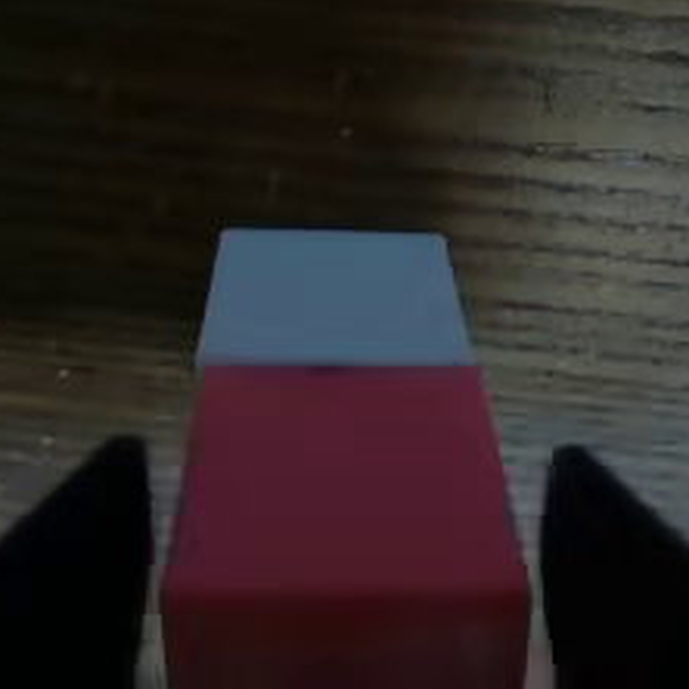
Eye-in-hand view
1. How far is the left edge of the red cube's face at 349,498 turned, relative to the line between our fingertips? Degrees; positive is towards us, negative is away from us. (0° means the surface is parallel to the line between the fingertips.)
1
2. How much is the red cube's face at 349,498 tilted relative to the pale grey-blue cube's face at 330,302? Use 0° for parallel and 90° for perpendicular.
5°.
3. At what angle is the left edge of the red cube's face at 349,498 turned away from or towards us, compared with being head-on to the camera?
4° towards.
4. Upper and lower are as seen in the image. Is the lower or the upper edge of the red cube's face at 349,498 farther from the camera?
Upper.
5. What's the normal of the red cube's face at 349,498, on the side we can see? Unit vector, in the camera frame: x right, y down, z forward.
(0.04, -0.83, -0.56)
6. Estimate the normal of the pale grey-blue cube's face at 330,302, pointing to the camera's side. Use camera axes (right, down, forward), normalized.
(0.04, -0.87, -0.49)
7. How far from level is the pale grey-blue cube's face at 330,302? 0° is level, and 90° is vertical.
88°.
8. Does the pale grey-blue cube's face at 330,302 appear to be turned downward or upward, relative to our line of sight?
Up.
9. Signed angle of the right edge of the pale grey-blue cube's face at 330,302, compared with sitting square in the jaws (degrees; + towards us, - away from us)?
-1
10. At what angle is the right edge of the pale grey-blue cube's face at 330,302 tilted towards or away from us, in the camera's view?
4° away.
